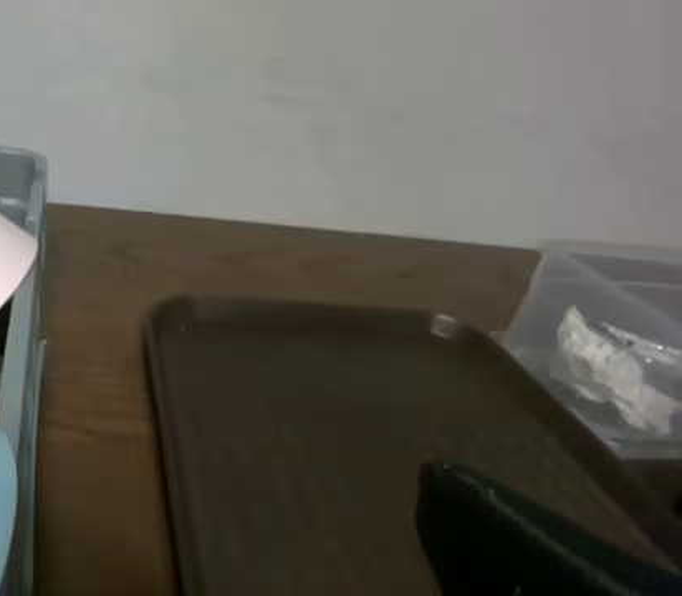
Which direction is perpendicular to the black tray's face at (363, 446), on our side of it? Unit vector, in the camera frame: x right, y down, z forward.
[0.31, -0.84, -0.45]
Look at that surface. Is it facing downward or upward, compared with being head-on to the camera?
up
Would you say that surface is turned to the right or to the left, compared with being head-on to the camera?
right
